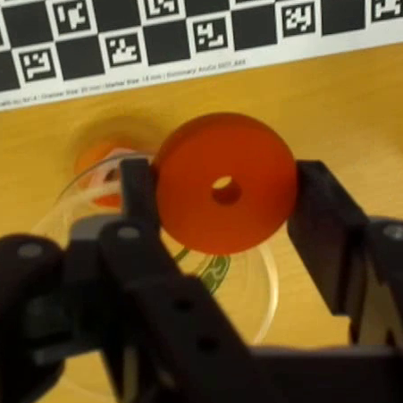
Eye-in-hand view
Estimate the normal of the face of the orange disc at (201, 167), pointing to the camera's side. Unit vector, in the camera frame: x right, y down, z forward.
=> [0.17, 0.36, -0.92]
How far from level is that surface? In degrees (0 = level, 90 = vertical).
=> 9°
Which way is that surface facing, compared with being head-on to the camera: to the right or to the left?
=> Right
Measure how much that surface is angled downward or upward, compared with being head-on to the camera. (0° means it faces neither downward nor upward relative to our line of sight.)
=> 19° down
